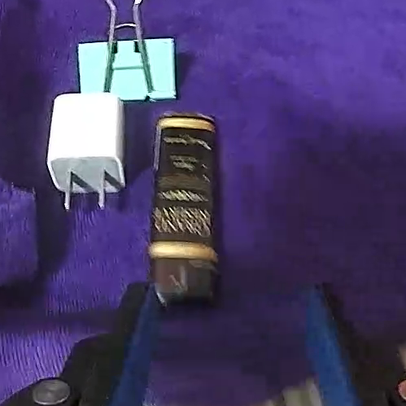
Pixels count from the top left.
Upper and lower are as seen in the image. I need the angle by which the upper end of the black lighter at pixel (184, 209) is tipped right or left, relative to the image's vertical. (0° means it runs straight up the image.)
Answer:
1 degree left
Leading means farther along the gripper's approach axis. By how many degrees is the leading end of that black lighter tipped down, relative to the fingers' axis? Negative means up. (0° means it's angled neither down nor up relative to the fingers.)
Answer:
-42
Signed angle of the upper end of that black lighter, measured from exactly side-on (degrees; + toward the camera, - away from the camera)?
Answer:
-29
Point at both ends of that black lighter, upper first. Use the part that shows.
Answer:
(184, 114) and (186, 303)
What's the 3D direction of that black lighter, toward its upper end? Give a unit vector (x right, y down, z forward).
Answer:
(-0.03, -0.88, 0.48)
